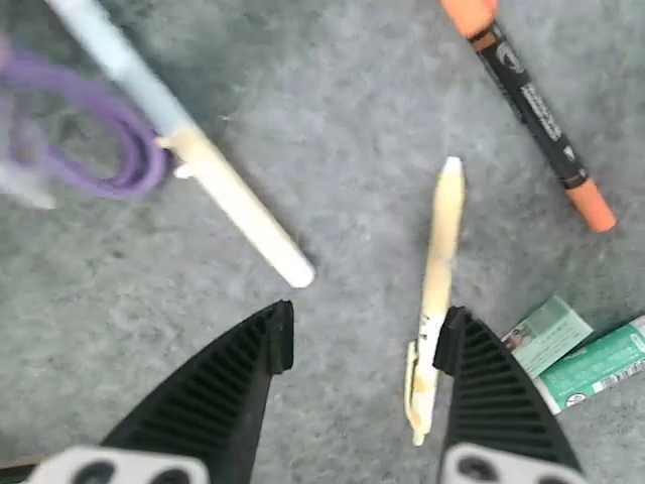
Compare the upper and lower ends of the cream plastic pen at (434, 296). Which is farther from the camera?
The lower end.
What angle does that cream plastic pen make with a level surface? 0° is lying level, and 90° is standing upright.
3°.
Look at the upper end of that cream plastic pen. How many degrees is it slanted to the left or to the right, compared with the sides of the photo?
To the right by 10°.
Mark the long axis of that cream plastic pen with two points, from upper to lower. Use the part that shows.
(459, 157) and (409, 443)
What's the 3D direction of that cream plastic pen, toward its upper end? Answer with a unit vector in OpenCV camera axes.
x=0.10, y=-0.96, z=-0.26
